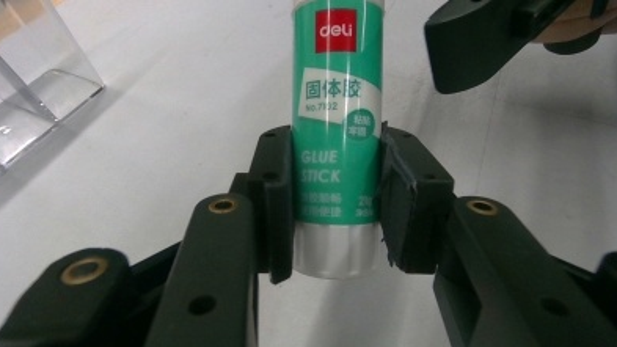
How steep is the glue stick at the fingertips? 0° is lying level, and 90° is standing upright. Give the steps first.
Ends: lower (335,277); upper (337,0)
Axis, upper to lower (right, down, forward): [0.00, 1.00, 0.03]
Up: [-0.06, -0.61, -0.79]
Result: 40°
